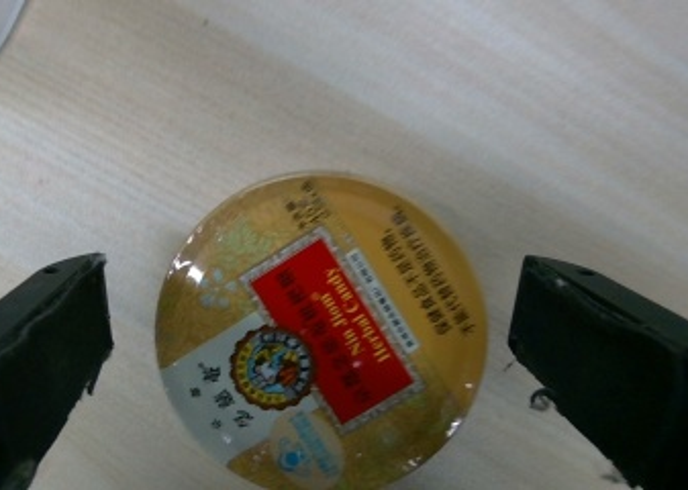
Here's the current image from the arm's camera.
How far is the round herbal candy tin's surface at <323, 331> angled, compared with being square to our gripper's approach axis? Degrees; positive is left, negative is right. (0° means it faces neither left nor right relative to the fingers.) 3
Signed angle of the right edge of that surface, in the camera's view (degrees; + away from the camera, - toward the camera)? 4
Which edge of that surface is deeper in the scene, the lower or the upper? lower
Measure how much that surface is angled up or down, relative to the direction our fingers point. 13 degrees up
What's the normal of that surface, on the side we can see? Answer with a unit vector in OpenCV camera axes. x=0.12, y=0.07, z=-0.99
